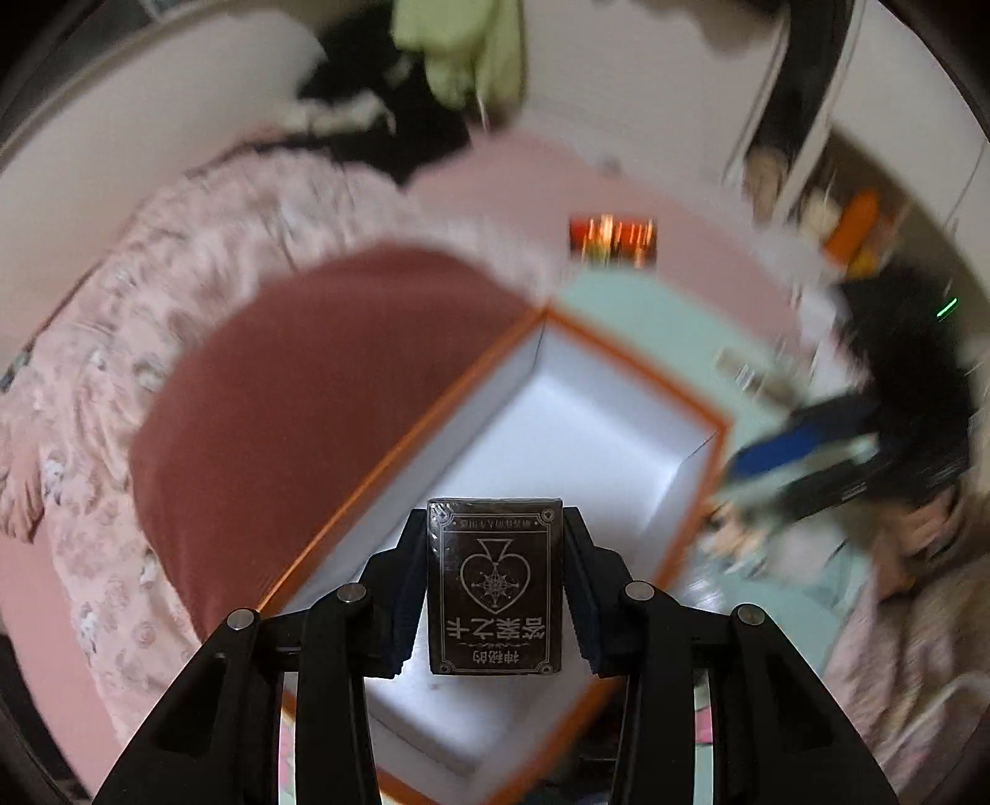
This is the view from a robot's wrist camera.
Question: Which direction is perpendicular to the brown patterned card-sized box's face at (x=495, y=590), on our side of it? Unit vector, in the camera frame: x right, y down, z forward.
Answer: (-0.02, -0.40, -0.91)

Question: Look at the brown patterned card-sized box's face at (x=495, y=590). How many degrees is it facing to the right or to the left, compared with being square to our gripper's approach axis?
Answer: Left by 2 deg

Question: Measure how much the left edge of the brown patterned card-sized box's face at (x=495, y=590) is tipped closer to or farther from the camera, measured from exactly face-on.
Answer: Farther by 1 deg

